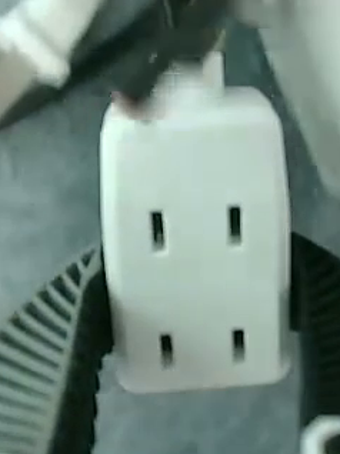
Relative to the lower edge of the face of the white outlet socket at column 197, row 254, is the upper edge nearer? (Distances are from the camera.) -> Yes
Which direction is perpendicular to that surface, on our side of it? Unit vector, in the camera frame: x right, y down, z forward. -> x=-0.02, y=0.42, z=-0.91
